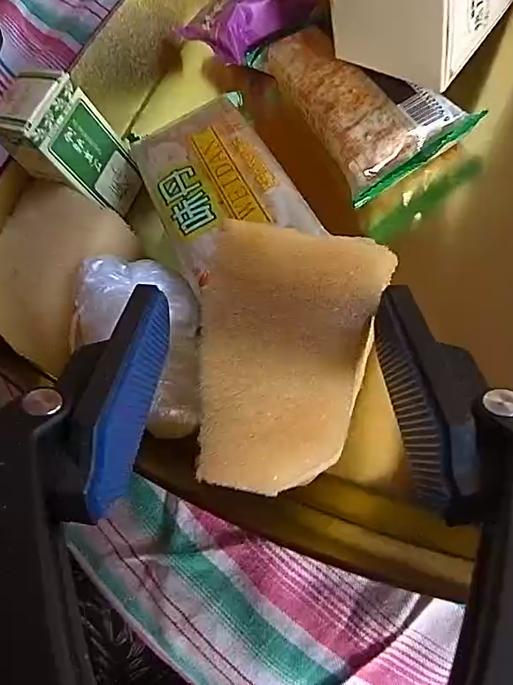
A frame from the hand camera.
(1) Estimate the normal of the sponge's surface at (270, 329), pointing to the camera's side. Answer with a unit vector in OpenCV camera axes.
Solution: (-0.34, -0.07, -0.94)
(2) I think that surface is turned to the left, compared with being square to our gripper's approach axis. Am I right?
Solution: Yes
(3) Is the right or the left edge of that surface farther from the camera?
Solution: The left edge
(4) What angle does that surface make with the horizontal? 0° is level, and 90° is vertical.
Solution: 11 degrees
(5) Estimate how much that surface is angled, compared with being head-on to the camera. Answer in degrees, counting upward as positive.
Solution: 6
